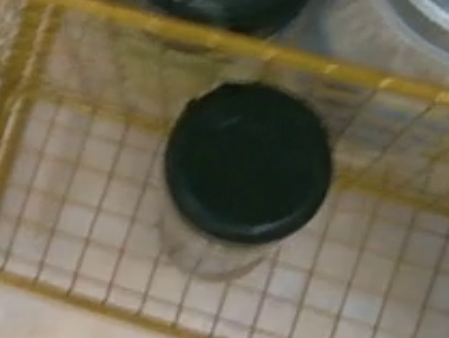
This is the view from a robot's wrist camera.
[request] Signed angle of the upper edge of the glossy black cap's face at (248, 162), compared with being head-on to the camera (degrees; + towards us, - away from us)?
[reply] -6
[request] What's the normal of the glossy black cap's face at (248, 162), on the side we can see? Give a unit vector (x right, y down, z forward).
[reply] [-0.01, -0.11, -0.99]
